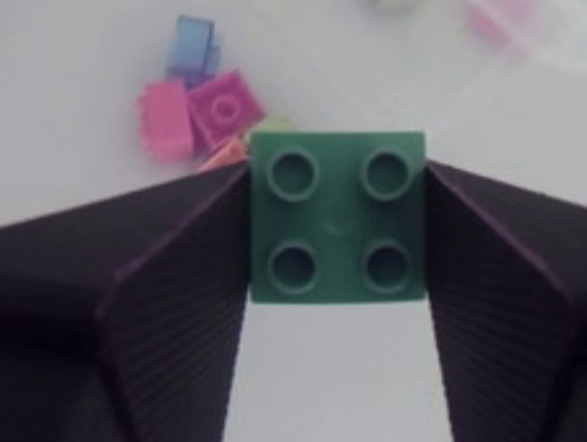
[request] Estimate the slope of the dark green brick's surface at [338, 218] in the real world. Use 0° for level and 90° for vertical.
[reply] 22 degrees
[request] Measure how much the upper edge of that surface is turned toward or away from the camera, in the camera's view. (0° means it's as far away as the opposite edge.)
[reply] 7 degrees toward the camera
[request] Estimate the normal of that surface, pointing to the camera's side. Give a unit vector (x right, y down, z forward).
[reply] [-0.03, 0.13, -0.99]
